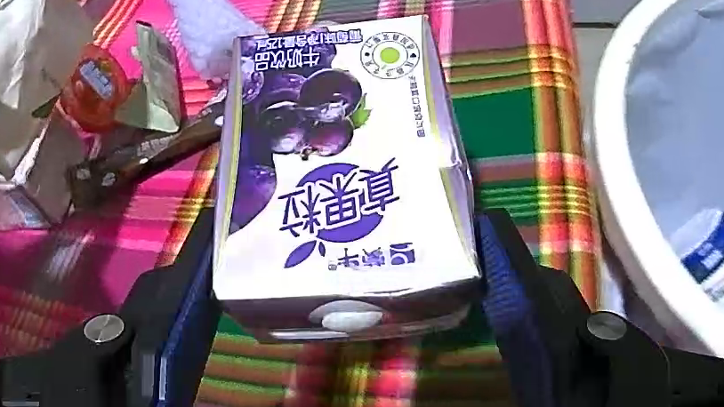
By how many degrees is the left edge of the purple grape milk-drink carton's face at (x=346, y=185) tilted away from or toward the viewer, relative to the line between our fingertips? away by 3 degrees
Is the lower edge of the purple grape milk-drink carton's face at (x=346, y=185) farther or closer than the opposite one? closer
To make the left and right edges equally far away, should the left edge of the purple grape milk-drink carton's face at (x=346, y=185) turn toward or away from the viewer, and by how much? turn it toward the viewer by 4 degrees
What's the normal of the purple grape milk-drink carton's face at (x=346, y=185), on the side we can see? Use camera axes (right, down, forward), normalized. x=-0.03, y=-0.46, z=-0.89
